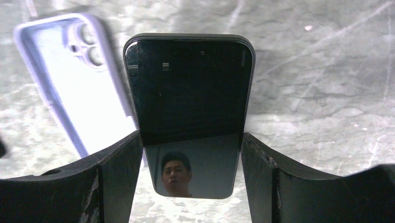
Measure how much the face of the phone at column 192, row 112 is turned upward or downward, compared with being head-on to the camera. 30 deg downward
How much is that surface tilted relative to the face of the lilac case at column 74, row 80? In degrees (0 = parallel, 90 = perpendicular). 9 deg
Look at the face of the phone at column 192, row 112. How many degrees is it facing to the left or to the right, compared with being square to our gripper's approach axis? 2 deg to the left
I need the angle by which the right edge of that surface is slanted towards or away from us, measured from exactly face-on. 5 deg towards us
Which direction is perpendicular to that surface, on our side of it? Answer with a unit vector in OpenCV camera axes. [-0.05, 0.50, -0.86]
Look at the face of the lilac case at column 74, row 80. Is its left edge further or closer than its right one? Further
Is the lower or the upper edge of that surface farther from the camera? The lower edge
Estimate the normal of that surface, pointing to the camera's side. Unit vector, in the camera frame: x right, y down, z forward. [-0.19, 0.45, -0.87]
